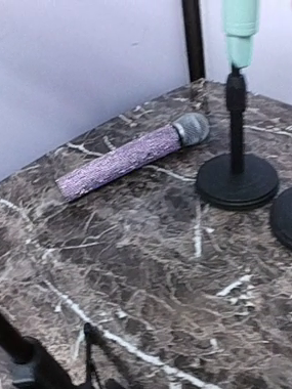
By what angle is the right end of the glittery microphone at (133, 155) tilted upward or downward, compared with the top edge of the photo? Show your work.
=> Ends: right (207, 121); left (61, 193)
Result: 26° up.
